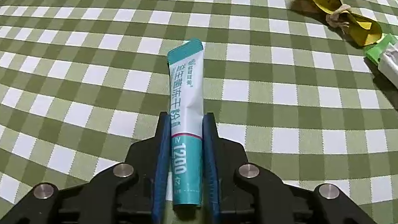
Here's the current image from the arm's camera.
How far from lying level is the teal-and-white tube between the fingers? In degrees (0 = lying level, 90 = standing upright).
0°
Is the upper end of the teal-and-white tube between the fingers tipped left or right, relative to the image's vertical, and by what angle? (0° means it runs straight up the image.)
1° left
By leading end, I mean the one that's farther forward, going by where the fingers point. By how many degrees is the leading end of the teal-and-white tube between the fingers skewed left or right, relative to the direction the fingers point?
1° left
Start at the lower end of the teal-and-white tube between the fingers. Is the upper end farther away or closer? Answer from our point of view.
Farther away
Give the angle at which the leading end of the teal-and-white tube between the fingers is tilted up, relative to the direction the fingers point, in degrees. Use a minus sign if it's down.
34
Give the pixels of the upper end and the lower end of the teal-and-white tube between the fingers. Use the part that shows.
(x=184, y=39) and (x=188, y=205)
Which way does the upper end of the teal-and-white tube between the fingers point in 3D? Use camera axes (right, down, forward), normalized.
x=-0.05, y=-0.87, z=0.48
